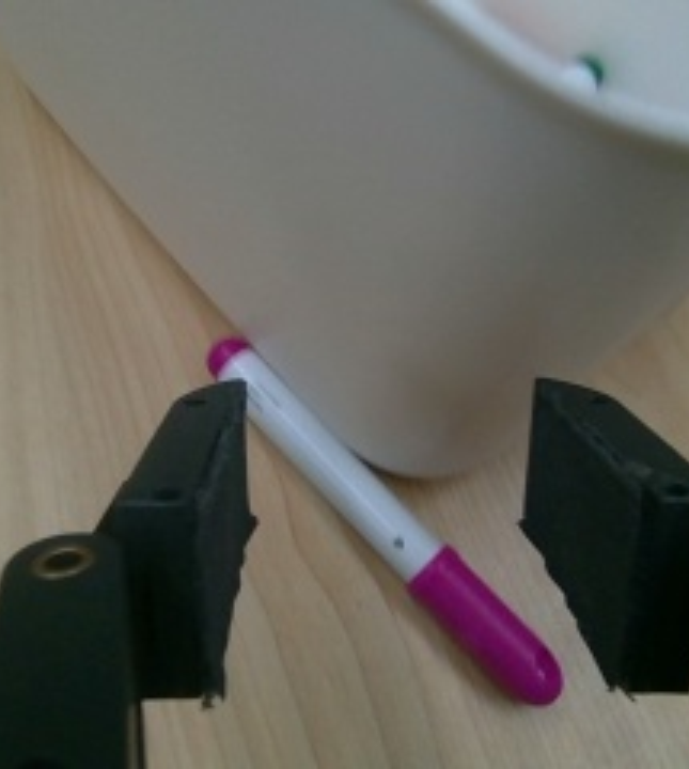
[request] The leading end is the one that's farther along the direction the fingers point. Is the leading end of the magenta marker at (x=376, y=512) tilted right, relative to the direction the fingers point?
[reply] no
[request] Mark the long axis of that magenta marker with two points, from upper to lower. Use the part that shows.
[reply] (x=216, y=344) and (x=555, y=700)
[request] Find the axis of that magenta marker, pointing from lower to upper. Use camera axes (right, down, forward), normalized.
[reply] (-0.69, -0.69, 0.22)
